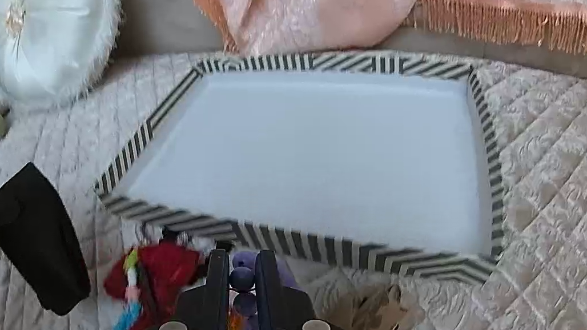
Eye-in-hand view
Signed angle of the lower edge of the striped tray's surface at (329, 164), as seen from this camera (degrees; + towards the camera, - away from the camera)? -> 43
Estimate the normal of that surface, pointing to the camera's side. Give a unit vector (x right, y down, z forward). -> x=-0.16, y=-0.68, z=-0.72
